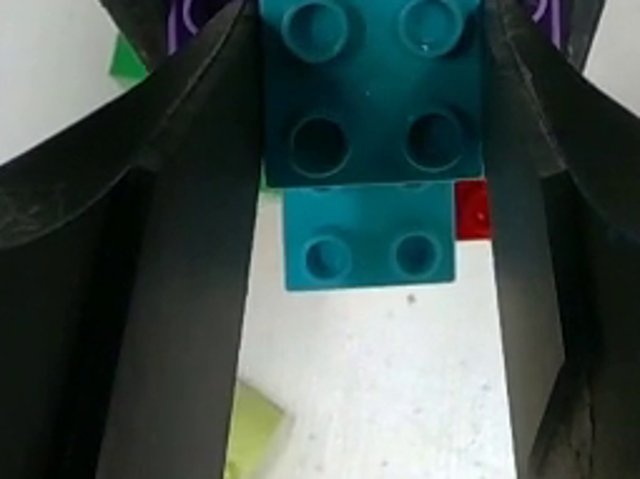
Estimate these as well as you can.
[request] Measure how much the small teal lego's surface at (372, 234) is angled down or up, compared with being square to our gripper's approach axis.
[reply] 43 degrees up
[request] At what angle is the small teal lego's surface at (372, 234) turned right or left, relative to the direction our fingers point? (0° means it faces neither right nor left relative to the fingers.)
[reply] 6 degrees right
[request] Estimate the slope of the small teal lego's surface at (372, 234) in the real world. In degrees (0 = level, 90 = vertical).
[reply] 30 degrees
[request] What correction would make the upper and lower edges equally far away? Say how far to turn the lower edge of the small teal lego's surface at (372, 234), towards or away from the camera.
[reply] Turn it 26 degrees towards the camera
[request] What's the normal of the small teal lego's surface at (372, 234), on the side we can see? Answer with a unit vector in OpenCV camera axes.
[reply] [-0.01, 0.43, -0.90]
